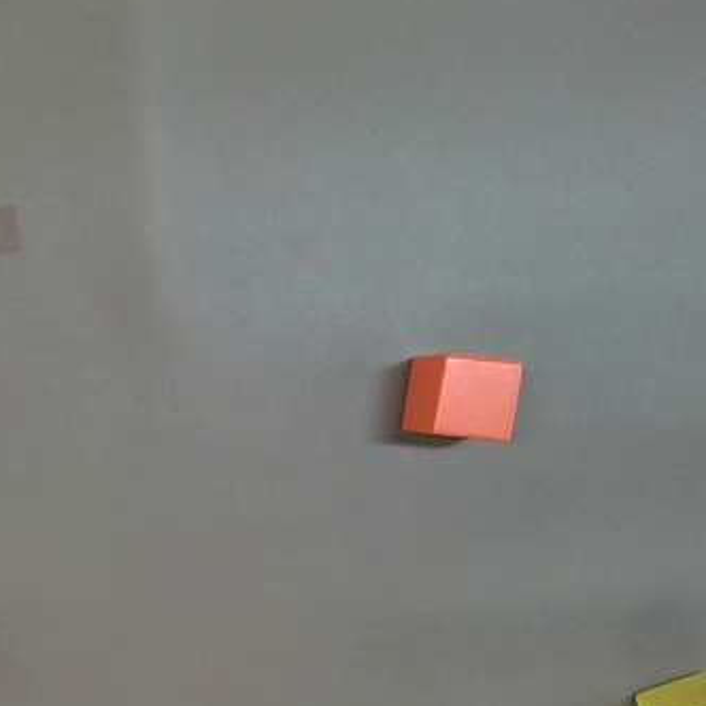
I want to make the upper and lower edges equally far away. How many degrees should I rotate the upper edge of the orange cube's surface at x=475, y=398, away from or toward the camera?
Turn it 2 degrees toward the camera
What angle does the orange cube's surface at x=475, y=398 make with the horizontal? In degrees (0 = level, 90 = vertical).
3 degrees
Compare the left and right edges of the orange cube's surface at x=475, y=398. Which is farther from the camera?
Right
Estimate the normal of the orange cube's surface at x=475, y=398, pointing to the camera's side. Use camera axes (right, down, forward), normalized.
x=0.31, y=-0.09, z=-0.95
